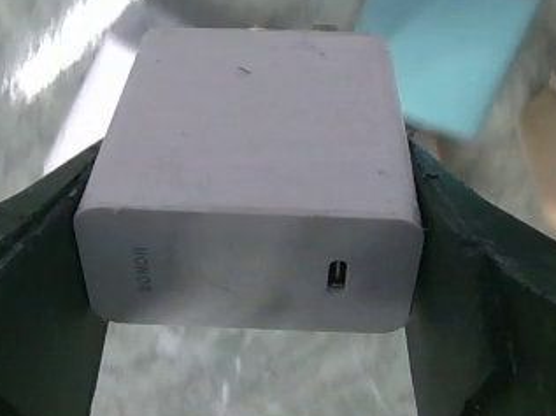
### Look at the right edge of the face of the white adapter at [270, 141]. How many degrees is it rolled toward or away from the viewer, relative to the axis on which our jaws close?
away by 1°

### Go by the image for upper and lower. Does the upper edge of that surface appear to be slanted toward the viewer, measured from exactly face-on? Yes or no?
no

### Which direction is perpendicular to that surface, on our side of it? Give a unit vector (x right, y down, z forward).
(0.01, -0.73, -0.68)

